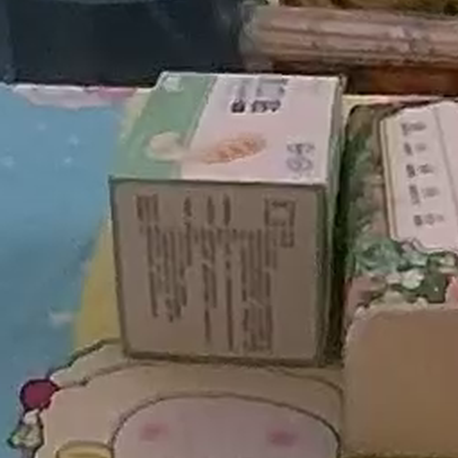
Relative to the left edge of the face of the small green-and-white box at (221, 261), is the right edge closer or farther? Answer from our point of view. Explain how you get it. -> Normal (right, down, forward): x=-0.17, y=0.44, z=-0.88
Result: Closer.
